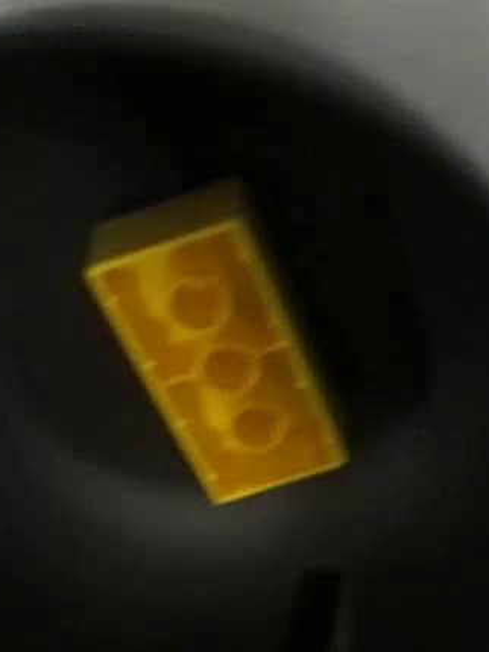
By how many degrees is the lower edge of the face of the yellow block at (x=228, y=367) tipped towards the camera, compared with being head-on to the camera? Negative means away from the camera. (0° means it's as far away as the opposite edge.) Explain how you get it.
Normal (right, down, forward): (-0.01, 0.49, -0.87)
Result: -31
